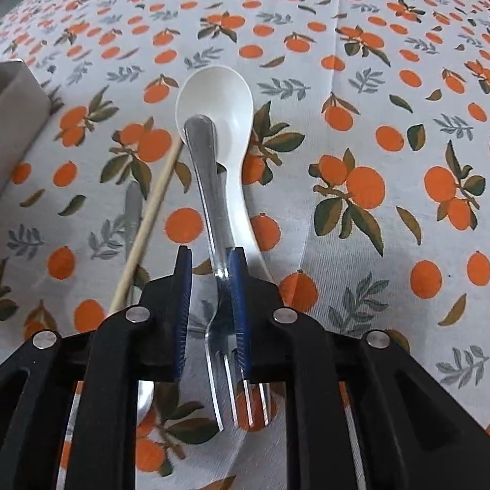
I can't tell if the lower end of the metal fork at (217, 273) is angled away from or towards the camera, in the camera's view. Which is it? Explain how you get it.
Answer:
Ends: lower (230, 430); upper (204, 114)
Axis, upper to lower (right, down, forward): x=0.11, y=0.97, z=-0.23
Result: Towards the camera.
